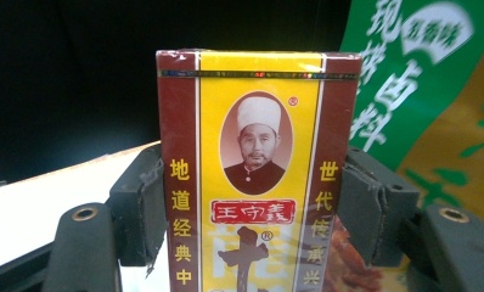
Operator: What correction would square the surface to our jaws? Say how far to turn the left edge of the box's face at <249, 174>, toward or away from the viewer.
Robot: 0°
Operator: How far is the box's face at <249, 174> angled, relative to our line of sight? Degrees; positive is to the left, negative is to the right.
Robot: -6
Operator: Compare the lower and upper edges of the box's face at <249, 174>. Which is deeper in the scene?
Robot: lower
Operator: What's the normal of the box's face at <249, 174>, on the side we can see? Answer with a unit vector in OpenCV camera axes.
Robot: (0.07, 0.27, -0.96)
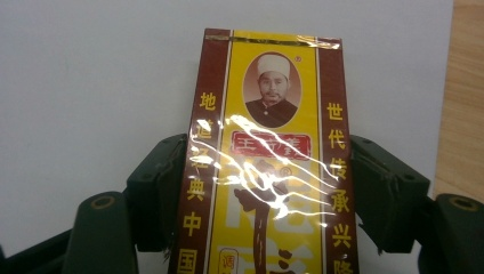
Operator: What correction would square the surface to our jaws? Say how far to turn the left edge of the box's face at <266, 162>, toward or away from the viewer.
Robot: turn it 2° away from the viewer
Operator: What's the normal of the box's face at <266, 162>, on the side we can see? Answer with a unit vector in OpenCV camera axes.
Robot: (0.04, -0.33, -0.94)
